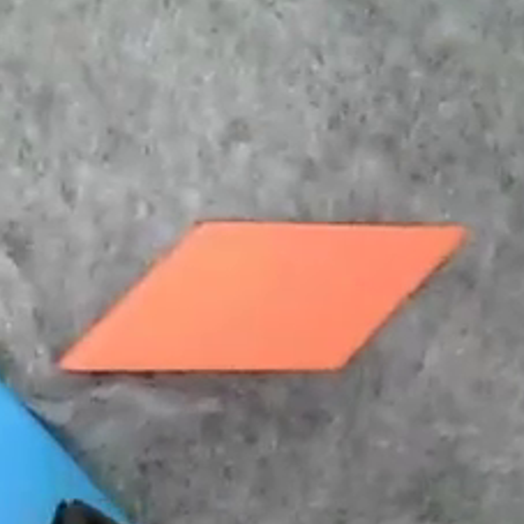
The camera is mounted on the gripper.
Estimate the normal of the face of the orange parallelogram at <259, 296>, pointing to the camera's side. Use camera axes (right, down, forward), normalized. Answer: x=0.35, y=-0.06, z=-0.94
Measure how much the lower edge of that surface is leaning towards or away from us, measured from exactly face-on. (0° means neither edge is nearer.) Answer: Towards by 2 degrees.
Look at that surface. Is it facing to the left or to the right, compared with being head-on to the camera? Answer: Right.
